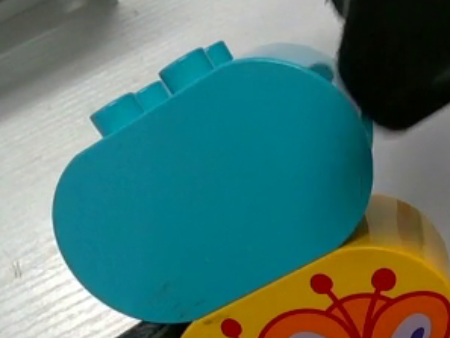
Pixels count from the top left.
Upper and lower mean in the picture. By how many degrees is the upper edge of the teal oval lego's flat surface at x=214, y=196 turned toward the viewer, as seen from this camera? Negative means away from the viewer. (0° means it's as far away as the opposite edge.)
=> 19
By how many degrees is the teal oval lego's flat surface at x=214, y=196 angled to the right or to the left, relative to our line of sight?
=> 12 degrees to the left
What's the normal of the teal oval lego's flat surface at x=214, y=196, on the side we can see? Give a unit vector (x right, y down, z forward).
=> [-0.18, 0.28, -0.94]
